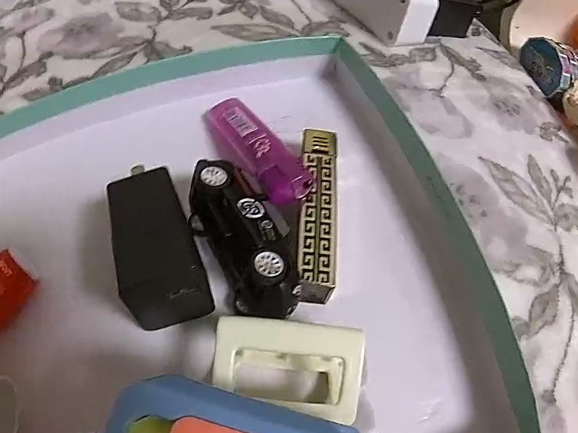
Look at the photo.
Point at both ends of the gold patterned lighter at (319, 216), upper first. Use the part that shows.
(322, 129) and (313, 303)
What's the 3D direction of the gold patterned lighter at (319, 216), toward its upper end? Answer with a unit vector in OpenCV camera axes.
(0.08, -0.84, 0.54)
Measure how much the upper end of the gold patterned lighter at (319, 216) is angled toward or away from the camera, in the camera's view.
away by 35 deg
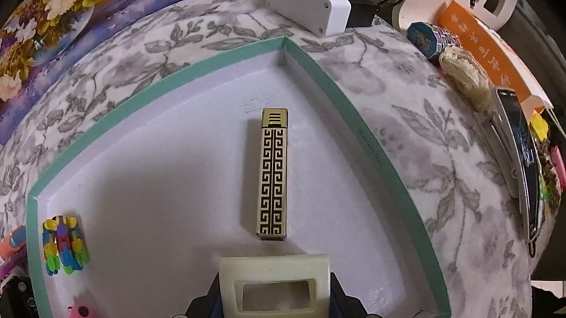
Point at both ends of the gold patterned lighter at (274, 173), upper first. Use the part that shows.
(275, 107) and (272, 240)
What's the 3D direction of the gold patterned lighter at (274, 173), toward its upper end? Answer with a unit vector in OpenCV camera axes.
(0.01, -0.89, 0.45)
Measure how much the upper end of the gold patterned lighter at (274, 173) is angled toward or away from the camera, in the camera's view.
away by 25 deg
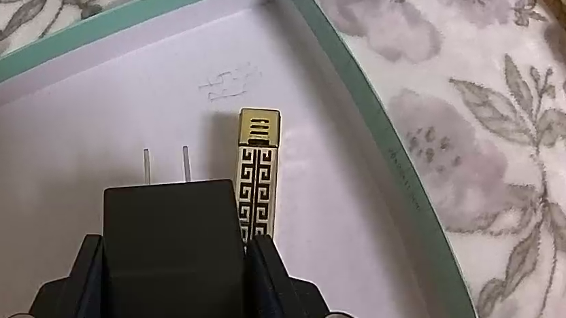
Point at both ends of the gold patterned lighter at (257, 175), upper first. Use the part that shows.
(258, 108) and (255, 241)
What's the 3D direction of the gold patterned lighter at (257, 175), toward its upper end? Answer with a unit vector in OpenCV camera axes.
(-0.01, -0.94, 0.34)
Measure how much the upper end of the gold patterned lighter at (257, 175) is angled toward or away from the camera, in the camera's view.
away by 18 deg
